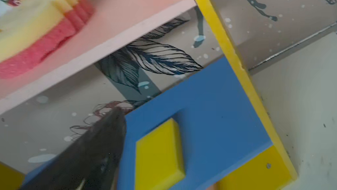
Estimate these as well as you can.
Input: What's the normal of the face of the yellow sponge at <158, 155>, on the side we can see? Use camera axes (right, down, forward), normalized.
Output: x=-0.52, y=-0.53, z=-0.67
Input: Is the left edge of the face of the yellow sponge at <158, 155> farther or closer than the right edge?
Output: farther
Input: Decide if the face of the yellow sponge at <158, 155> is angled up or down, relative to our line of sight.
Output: up
